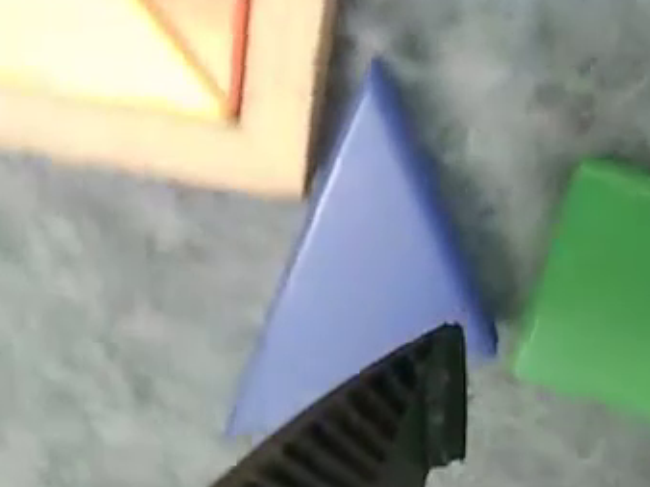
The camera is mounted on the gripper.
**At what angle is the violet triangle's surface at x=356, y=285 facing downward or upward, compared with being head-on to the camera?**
down by 25 degrees

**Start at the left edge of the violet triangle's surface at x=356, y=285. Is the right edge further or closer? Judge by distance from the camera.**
closer

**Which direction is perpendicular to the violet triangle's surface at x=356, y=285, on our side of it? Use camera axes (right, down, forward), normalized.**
(-0.24, 0.37, -0.90)

